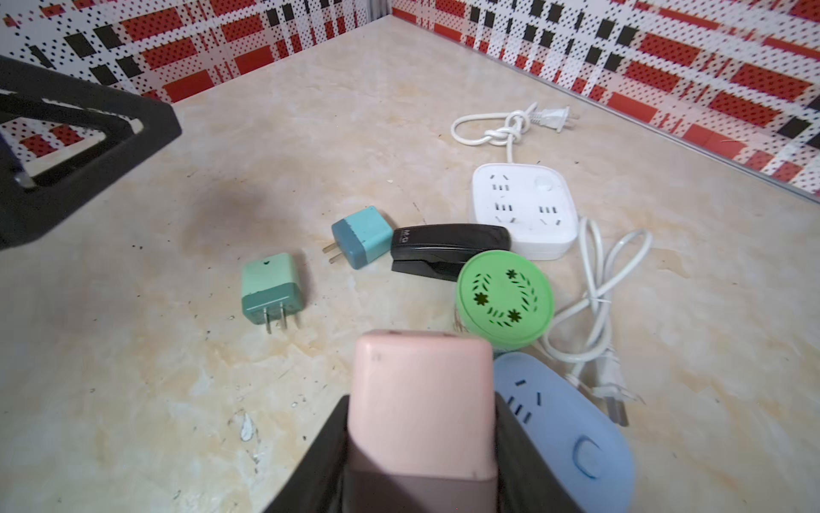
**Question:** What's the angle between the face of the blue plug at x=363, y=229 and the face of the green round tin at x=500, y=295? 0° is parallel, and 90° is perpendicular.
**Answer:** 4°

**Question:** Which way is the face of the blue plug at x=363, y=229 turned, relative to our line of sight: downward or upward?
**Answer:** upward

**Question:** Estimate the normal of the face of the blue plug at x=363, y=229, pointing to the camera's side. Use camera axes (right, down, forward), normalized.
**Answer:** x=0.01, y=-0.57, z=-0.82

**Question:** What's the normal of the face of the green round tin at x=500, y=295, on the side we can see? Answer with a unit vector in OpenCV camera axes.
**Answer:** x=0.02, y=-0.52, z=-0.86

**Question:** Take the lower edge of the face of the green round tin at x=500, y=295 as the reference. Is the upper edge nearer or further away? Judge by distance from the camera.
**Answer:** further away

